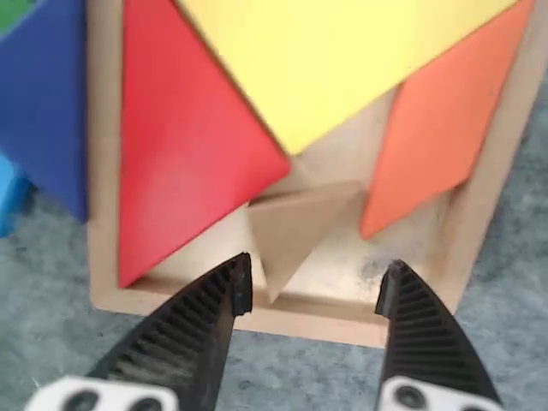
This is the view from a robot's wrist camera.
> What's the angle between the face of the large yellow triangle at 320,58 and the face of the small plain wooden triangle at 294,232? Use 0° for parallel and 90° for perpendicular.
4 deg.
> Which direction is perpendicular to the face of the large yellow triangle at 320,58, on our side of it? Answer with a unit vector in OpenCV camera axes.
x=-0.10, y=0.35, z=-0.93
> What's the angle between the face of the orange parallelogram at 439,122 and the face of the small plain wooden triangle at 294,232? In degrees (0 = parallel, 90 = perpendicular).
4 deg.
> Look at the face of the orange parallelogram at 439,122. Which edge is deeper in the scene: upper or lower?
The lower edge.
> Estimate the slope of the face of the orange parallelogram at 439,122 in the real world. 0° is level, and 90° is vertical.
2 deg.
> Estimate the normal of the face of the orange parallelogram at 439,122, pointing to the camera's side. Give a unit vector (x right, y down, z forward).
x=-0.10, y=0.34, z=-0.94
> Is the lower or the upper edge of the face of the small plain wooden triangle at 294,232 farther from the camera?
The lower edge.
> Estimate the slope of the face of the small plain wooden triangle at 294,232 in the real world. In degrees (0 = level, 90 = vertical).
2 deg.
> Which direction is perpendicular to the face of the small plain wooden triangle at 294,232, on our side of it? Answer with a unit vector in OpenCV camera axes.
x=-0.04, y=0.34, z=-0.94
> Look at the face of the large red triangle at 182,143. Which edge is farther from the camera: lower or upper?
The lower edge.
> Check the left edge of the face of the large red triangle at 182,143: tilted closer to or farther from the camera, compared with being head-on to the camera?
Farther from the camera.
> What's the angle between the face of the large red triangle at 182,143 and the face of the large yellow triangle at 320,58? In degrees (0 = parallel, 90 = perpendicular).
0 deg.
